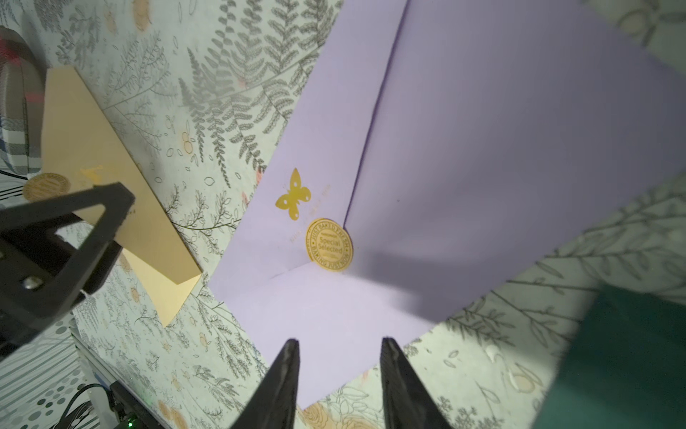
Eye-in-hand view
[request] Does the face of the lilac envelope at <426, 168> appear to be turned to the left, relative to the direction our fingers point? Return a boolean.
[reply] True
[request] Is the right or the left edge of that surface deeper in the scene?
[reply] Left.
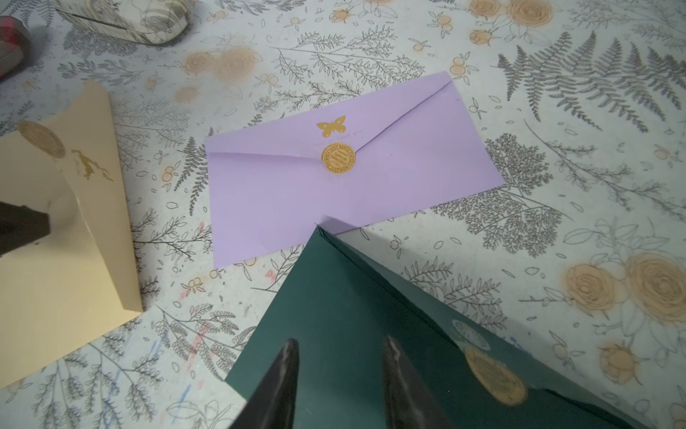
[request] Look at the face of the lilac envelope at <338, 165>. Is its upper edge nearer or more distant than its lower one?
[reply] More distant.
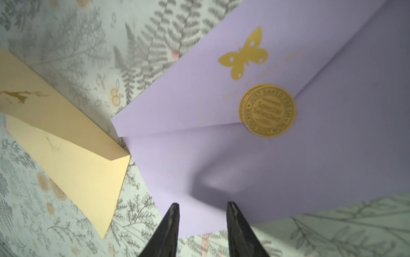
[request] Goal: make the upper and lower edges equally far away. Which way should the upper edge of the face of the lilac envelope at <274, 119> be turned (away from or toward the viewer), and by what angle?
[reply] Turn it 7 degrees away from the viewer.
